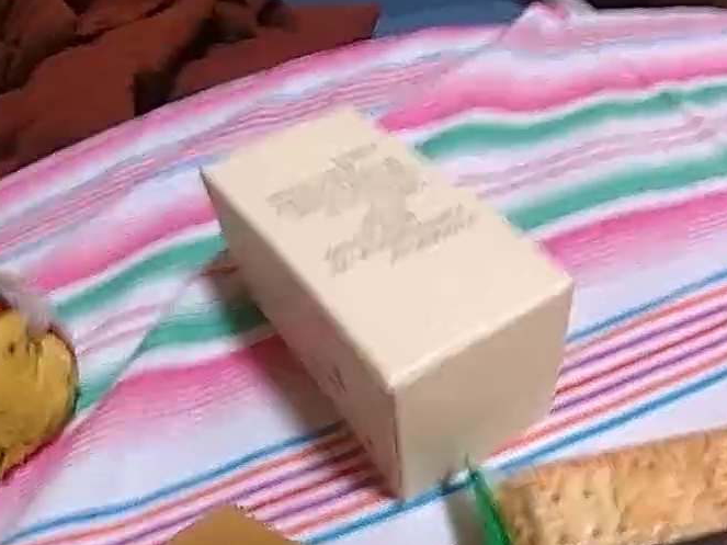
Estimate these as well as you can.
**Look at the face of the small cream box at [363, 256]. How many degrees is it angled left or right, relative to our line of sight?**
8° left

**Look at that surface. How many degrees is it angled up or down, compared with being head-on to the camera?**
47° up

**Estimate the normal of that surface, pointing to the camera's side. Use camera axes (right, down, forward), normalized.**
[-0.10, -0.71, -0.70]

